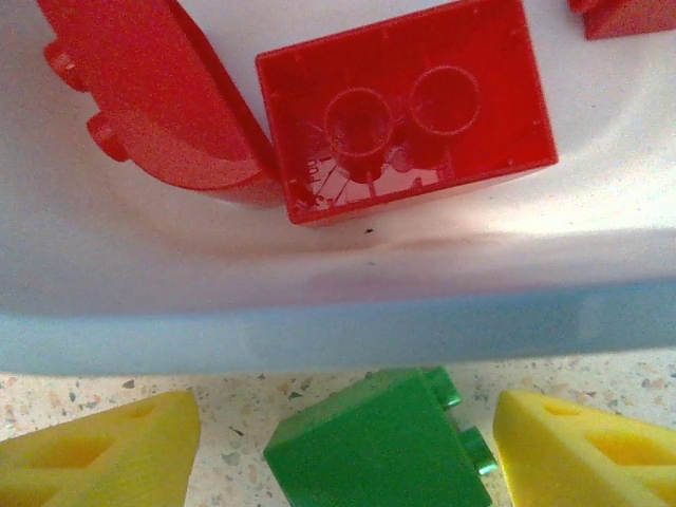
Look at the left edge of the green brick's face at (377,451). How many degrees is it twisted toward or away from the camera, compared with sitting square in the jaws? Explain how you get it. Normal (right, down, forward): (-0.09, 0.02, -1.00)
Line between the fingertips: (1.00, -0.01, -0.01)
Result: away by 5°
